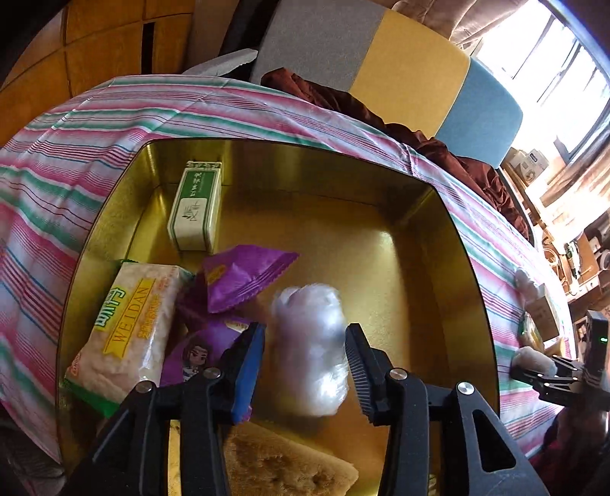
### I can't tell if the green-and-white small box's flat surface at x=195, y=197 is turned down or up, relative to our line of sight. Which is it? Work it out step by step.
Normal (right, down, forward): [0.27, -0.52, -0.81]
Result: up

